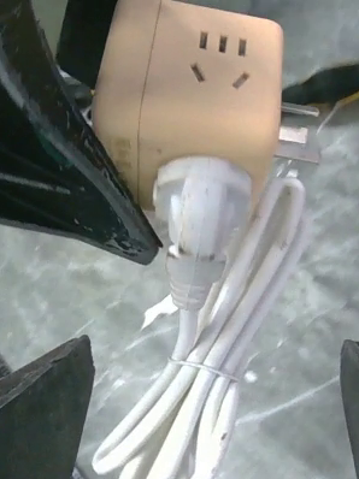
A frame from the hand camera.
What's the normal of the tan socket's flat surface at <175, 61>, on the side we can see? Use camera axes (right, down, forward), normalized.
(-0.03, -0.50, -0.86)
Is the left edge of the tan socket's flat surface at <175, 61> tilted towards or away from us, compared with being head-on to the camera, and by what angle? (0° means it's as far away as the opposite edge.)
2° away
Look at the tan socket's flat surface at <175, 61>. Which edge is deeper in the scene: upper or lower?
Upper
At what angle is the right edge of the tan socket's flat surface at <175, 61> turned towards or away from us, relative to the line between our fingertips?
4° away
